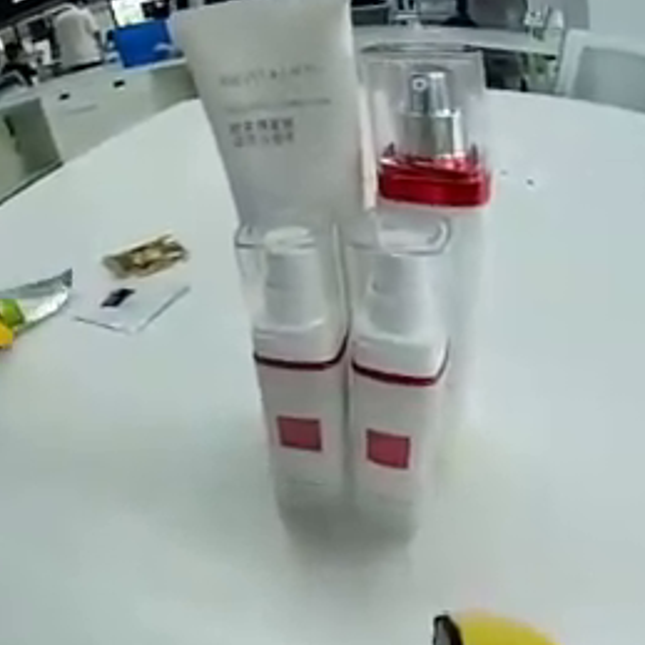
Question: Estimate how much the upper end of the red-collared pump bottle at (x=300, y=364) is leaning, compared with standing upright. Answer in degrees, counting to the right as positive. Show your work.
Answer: Ends: upper (x=285, y=223); lower (x=307, y=505)
Axis, lower to upper (right, down, forward): [-0.05, -0.88, -0.48]
Up: [-0.07, -0.83, -0.56]
Result: 2

